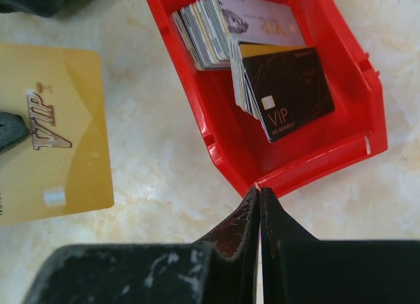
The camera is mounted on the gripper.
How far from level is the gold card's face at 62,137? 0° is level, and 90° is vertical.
37 degrees.
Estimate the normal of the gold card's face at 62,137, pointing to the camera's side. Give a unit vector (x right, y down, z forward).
(0.28, 0.03, -0.96)
